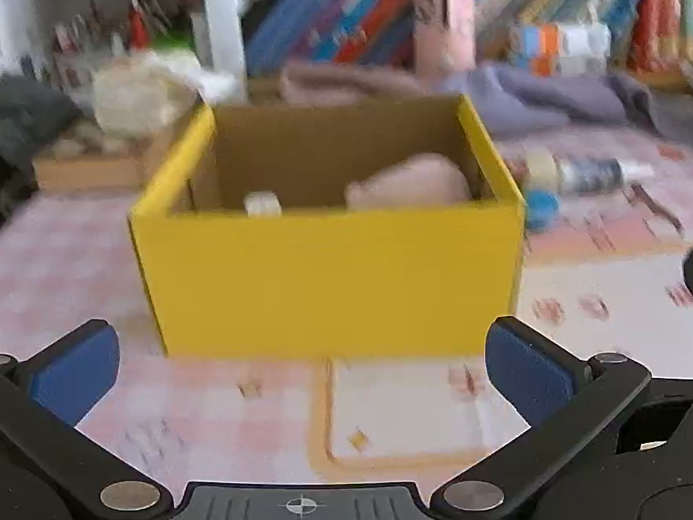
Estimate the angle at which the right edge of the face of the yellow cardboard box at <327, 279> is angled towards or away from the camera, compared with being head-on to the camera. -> Towards by 3 degrees.
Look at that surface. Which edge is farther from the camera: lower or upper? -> Lower.
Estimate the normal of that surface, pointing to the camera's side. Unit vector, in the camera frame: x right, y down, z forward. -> (-0.01, 0.57, -0.82)
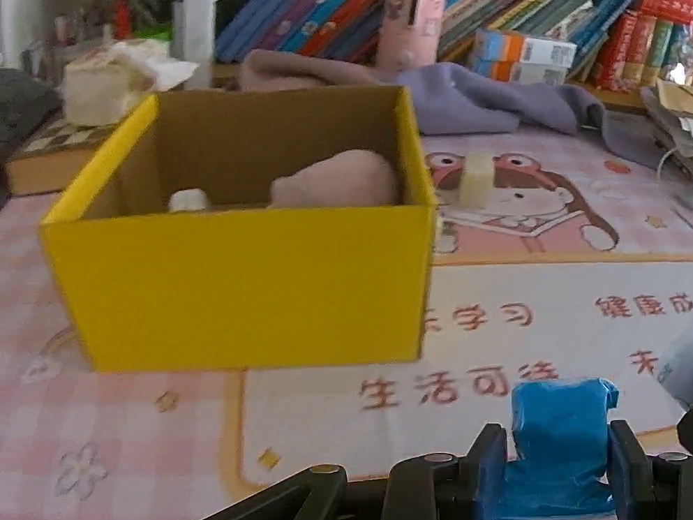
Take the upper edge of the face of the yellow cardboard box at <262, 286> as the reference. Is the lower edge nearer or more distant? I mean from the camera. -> More distant.
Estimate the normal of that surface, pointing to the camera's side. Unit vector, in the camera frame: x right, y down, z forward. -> (0.02, 0.61, -0.79)
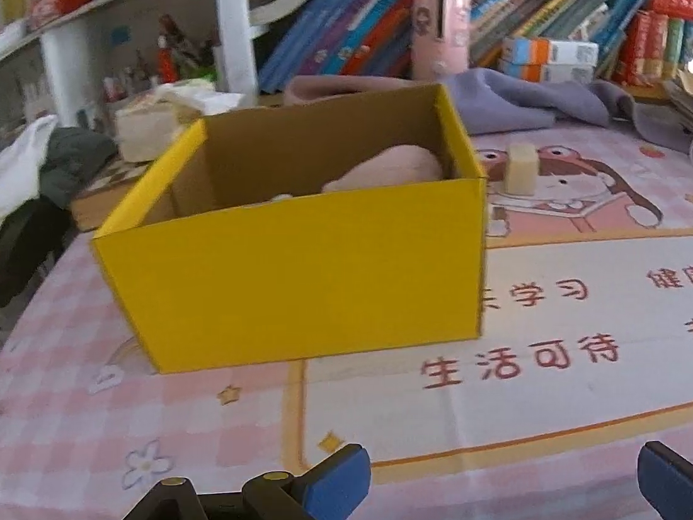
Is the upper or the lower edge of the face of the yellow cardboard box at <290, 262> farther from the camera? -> Lower.
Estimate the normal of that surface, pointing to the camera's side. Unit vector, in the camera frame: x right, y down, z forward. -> (-0.03, 0.59, -0.81)
